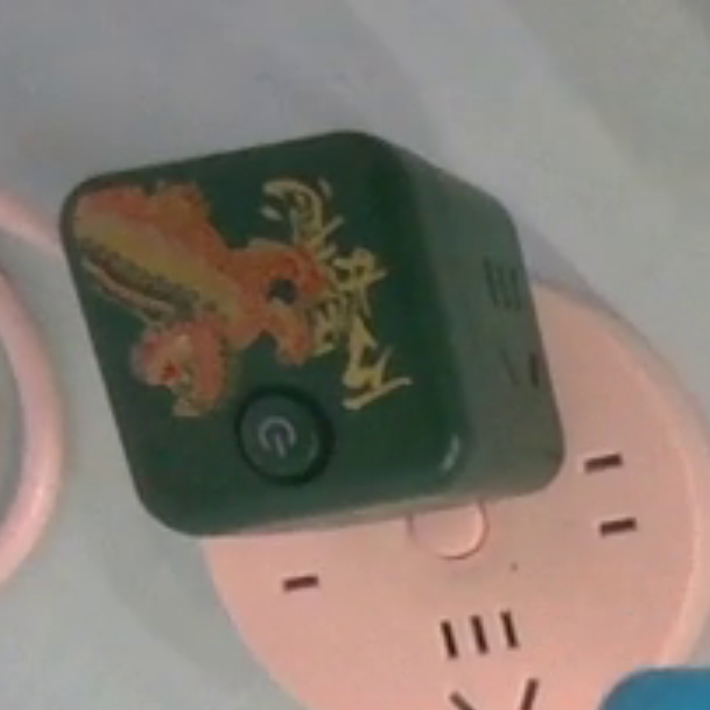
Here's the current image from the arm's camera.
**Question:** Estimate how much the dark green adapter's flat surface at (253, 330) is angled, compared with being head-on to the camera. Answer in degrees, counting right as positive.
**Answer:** -27

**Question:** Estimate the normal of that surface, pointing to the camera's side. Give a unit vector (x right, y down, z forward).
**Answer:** x=-0.40, y=-0.06, z=-0.91

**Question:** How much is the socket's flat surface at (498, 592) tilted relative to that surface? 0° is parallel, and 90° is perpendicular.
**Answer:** 2 degrees.

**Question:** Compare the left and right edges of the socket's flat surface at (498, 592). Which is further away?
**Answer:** Left.

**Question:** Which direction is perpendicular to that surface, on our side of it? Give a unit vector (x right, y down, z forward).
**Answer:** x=-0.38, y=-0.03, z=-0.92

